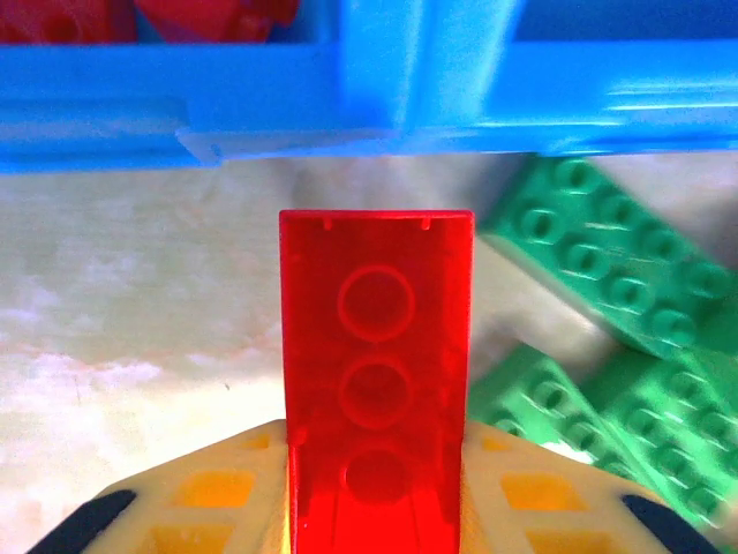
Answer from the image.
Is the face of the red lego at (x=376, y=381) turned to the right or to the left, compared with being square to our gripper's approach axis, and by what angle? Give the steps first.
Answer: Normal (right, down, forward): x=0.01, y=0.08, z=-1.00
Fingers: x=0.02, y=-0.49, z=0.87
Result: right by 2 degrees
